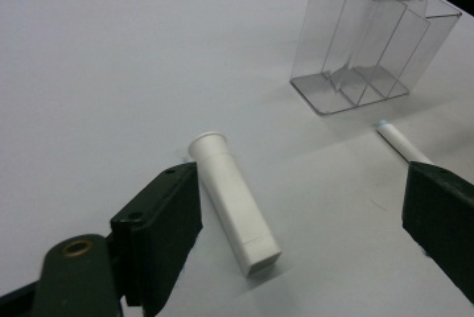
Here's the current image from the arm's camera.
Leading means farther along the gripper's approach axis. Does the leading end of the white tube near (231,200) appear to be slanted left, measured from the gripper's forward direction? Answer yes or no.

Yes.

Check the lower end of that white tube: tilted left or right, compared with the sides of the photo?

Right.

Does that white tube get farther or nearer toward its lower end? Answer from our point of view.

Nearer.

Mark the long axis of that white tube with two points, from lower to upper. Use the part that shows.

(263,266) and (201,134)

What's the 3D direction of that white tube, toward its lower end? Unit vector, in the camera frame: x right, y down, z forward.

[0.38, 0.75, -0.54]

